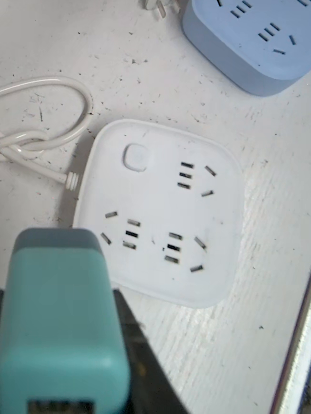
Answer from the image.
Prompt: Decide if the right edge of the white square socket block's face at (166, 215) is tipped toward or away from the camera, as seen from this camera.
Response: Away.

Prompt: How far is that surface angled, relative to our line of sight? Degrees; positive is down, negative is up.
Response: -5

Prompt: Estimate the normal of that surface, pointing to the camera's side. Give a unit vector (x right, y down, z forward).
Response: (0.22, -0.11, -0.97)

